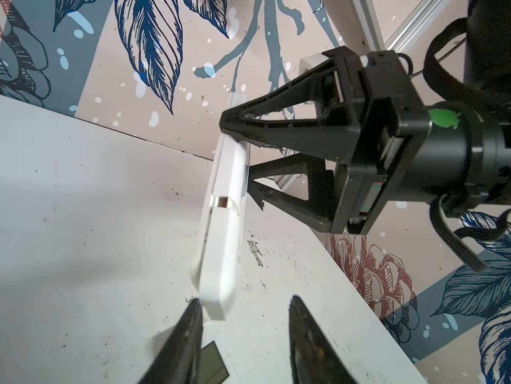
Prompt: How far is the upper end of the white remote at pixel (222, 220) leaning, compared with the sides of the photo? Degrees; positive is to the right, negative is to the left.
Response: 8

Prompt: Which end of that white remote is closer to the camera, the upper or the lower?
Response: the lower end

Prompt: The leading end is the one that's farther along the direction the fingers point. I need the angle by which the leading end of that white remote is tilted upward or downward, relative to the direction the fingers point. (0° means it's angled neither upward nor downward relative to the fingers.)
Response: upward by 25 degrees

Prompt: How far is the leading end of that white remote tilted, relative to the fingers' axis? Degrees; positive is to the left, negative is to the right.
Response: -5

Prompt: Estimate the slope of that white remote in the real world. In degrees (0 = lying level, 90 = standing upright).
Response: 24 degrees

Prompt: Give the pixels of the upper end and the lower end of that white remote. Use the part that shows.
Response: (234, 134) and (208, 319)

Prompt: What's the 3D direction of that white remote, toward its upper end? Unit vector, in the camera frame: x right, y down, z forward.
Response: (0.05, -0.83, 0.56)

